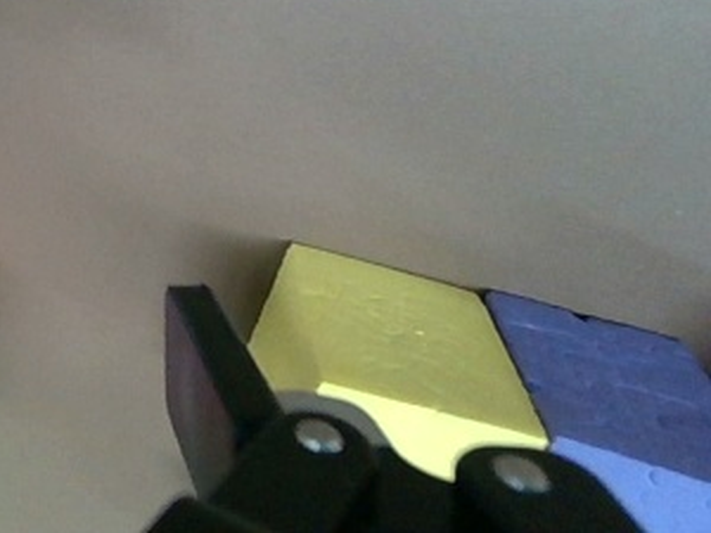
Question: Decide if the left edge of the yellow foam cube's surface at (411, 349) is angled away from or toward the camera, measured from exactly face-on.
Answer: toward the camera

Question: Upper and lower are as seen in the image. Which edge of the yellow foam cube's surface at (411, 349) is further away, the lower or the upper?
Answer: the upper edge

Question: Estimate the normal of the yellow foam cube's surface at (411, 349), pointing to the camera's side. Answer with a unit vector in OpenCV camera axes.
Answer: (0.30, -0.80, -0.51)

